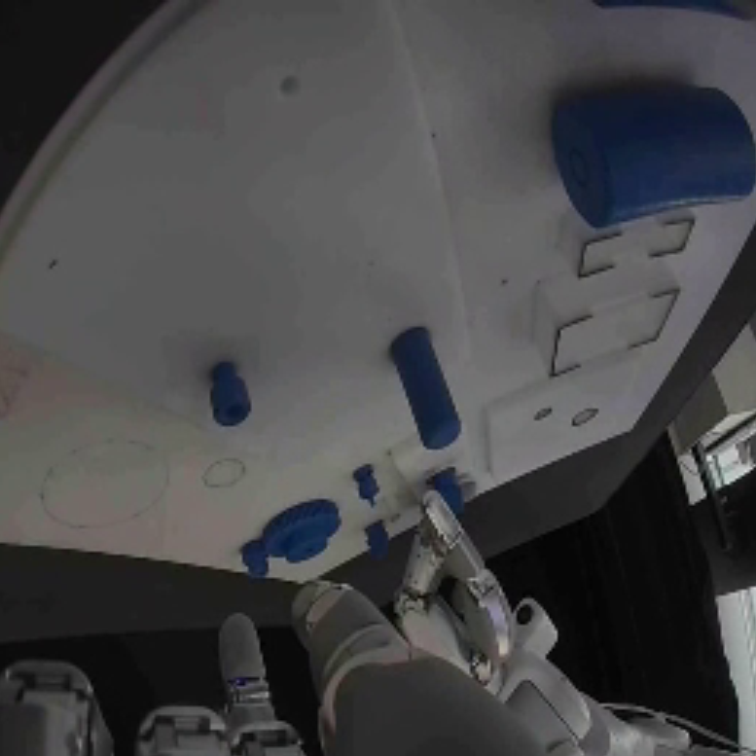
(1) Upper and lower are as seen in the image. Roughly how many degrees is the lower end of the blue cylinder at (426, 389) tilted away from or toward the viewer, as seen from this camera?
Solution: toward by 27°
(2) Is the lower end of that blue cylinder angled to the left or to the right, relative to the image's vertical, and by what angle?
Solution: right by 20°
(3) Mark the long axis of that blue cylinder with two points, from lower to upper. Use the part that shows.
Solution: (445, 446) and (404, 332)
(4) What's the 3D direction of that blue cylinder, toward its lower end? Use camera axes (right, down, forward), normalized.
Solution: [0.33, 0.80, -0.50]
